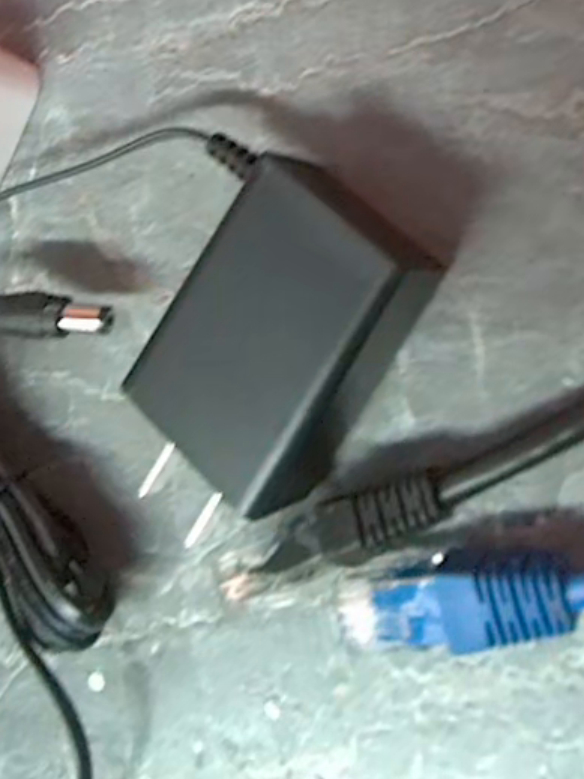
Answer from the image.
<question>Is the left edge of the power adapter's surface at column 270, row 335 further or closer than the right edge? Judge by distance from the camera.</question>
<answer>further</answer>
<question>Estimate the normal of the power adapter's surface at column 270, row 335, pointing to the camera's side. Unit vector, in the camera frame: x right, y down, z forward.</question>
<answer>[-0.43, 0.09, -0.90]</answer>
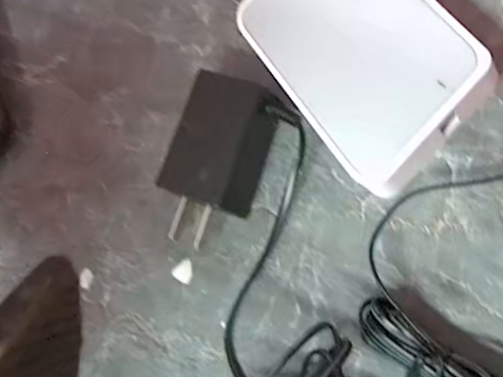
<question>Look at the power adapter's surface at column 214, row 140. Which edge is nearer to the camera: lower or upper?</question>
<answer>lower</answer>
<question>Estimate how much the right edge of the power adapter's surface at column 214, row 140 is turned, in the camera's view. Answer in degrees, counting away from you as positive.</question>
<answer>-28</answer>
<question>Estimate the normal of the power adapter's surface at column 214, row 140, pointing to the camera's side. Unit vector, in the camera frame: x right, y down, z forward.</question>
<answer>[-0.42, -0.21, -0.88]</answer>
